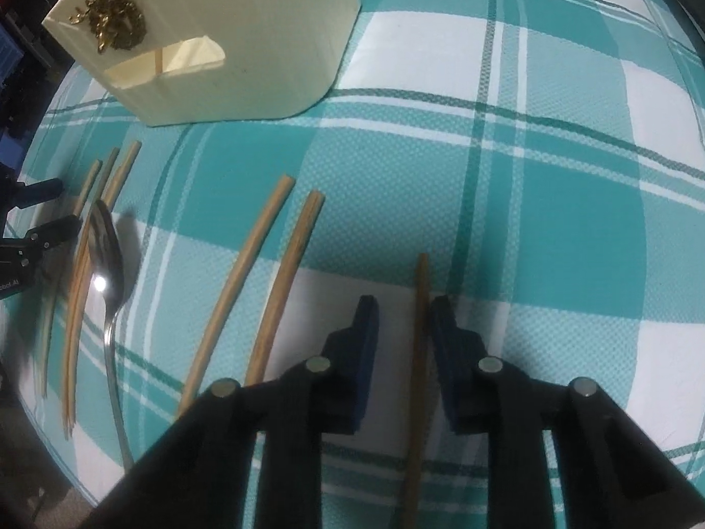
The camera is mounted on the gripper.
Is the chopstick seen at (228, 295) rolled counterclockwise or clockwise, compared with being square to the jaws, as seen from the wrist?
Clockwise.
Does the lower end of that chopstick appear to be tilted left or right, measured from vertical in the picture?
Left.
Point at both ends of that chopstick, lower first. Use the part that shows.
(182, 418) and (290, 176)
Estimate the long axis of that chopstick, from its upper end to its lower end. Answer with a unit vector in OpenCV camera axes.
[-0.45, 0.89, -0.05]
